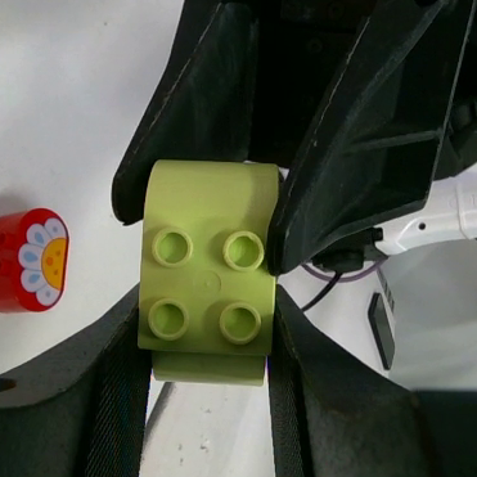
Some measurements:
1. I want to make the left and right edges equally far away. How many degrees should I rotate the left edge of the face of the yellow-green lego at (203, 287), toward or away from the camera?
turn it toward the camera by 4 degrees
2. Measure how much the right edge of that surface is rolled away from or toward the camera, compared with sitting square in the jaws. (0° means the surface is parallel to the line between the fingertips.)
toward the camera by 1 degree
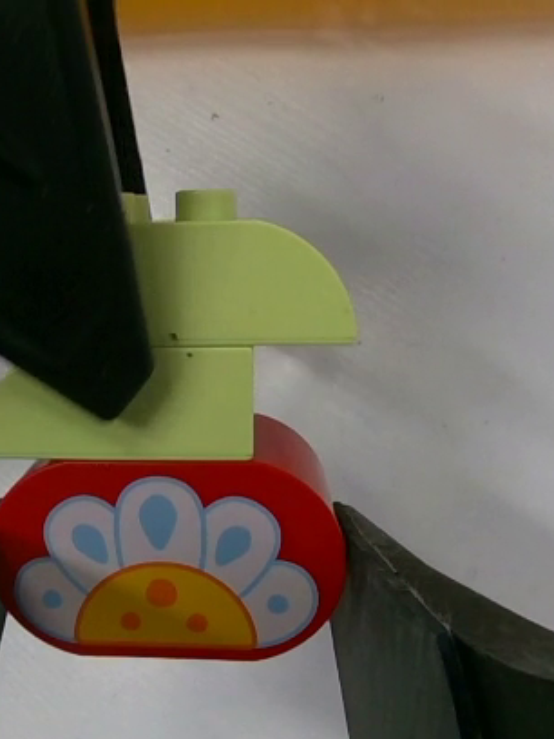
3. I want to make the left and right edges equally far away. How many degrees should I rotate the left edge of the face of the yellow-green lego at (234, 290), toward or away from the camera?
turn it away from the camera by 2 degrees
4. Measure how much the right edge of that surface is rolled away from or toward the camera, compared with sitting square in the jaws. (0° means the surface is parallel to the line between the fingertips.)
toward the camera by 1 degree
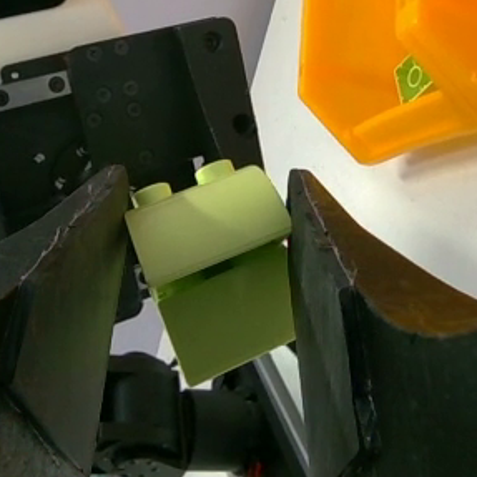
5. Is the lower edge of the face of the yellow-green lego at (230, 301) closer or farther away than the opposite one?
farther away
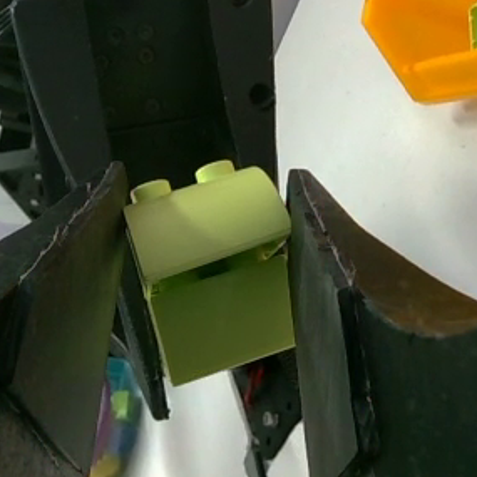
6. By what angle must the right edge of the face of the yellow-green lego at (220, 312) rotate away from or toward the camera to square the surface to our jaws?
turn it toward the camera by 10 degrees
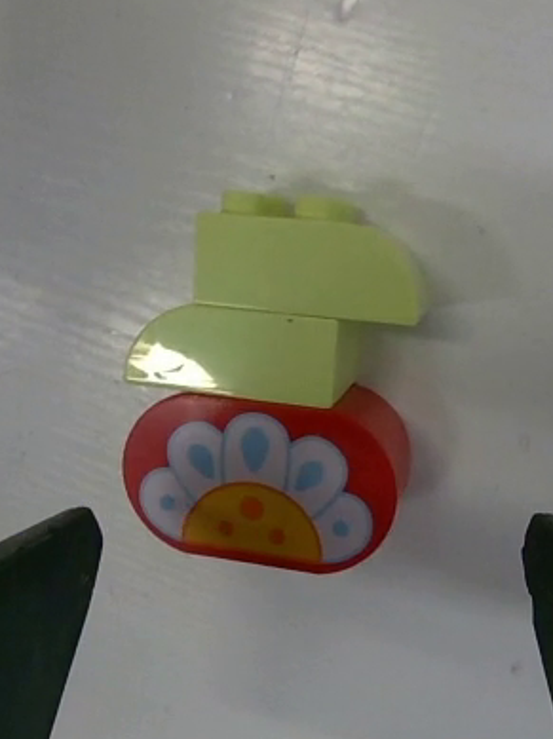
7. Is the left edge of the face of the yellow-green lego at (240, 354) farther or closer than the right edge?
farther
